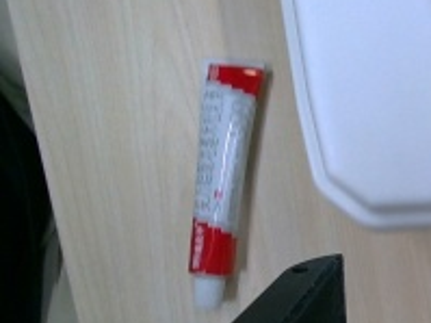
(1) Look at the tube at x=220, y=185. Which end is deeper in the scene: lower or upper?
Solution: Upper
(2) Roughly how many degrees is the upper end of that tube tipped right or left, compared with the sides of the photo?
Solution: Right by 6°
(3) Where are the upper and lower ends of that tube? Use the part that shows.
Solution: x=234, y=60 and x=207, y=307
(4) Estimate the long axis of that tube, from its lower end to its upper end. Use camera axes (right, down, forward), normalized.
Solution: [0.13, -0.97, 0.19]
